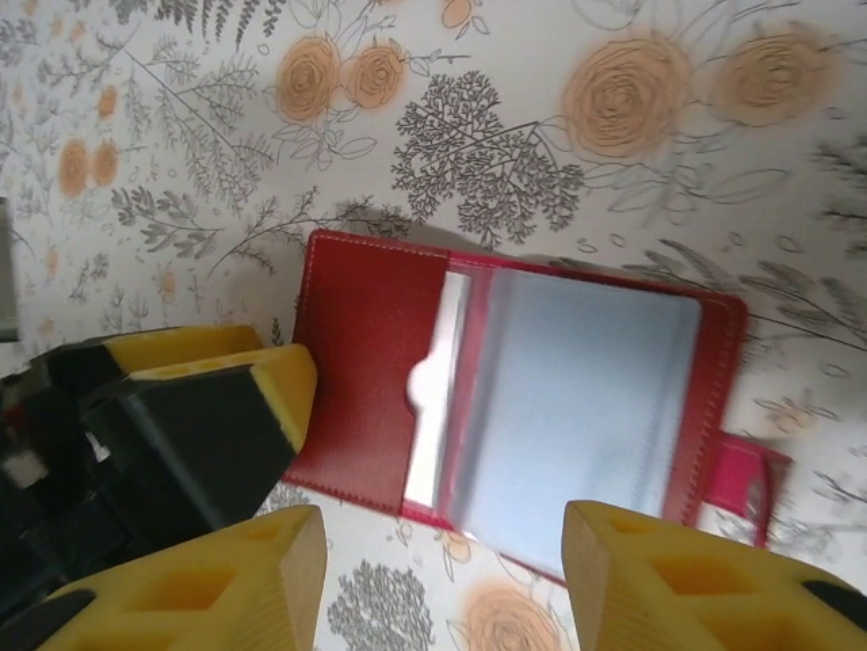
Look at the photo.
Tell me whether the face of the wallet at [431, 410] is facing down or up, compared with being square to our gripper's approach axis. Up.
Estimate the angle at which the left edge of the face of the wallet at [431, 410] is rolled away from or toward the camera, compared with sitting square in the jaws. 21° away.
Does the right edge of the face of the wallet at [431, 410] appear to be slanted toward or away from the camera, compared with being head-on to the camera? Toward.
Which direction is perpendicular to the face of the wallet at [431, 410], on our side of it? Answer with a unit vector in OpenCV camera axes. x=-0.37, y=0.02, z=-0.93
